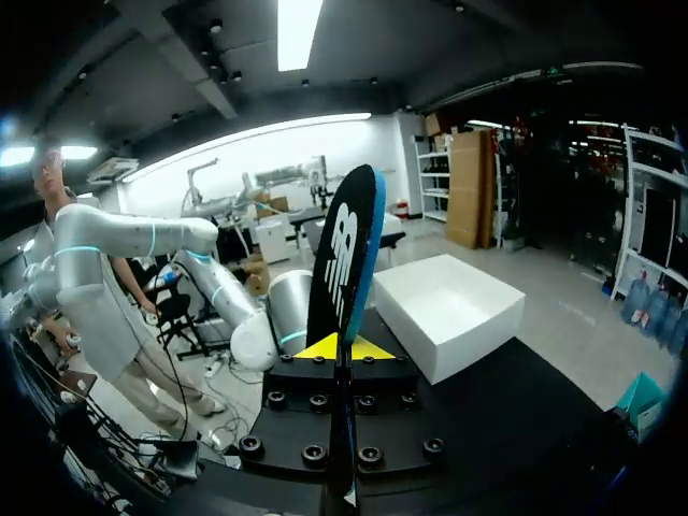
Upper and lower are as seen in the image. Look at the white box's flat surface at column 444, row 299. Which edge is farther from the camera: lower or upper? Upper
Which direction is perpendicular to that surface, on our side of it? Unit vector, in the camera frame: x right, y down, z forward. [-0.17, -0.93, -0.34]
